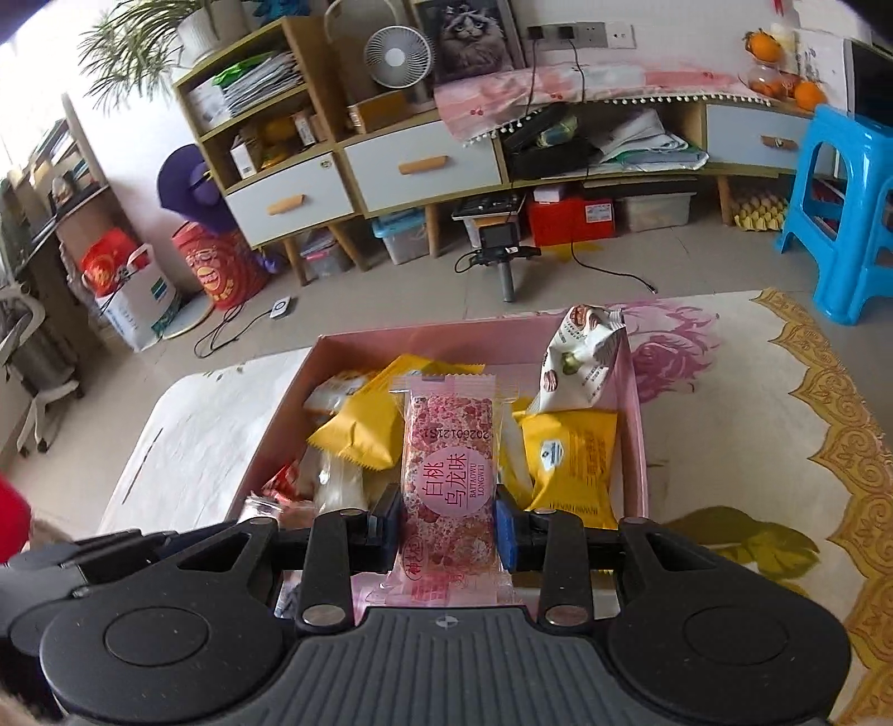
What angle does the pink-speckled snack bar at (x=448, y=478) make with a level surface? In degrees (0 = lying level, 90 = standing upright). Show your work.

Ends: upper (x=445, y=375); lower (x=452, y=581)
Axis, lower to upper (right, down, forward): (-0.03, -0.85, 0.52)
Up: (-0.26, -0.71, -0.65)
Result: 16 deg

